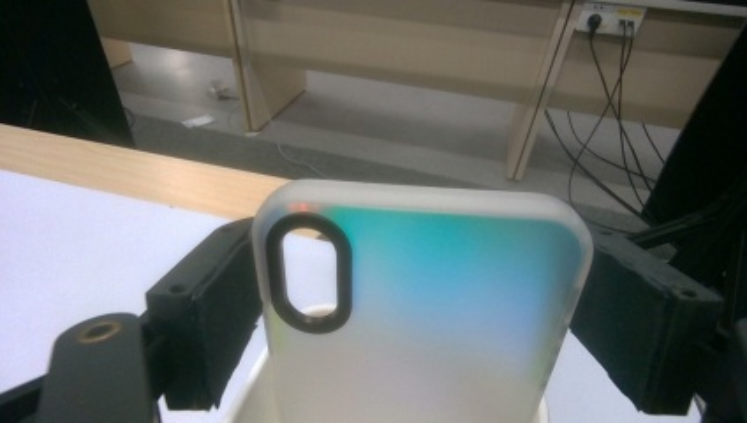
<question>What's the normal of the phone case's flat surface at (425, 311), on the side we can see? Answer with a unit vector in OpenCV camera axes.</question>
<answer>[-0.05, 0.45, -0.89]</answer>
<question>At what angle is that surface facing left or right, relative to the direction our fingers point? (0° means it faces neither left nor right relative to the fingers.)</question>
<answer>3 degrees left</answer>
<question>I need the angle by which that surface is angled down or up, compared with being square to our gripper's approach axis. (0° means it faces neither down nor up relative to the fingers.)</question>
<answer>9 degrees down</answer>
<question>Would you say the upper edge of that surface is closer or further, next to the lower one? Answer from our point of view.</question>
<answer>closer</answer>
